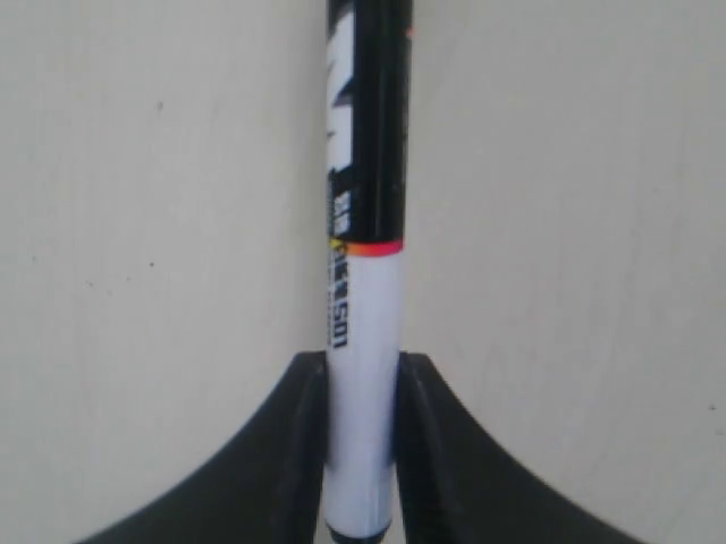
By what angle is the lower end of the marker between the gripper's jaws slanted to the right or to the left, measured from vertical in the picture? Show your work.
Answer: Ends: lower x=360, y=543; upper x=371, y=0
Result: left by 1 degree
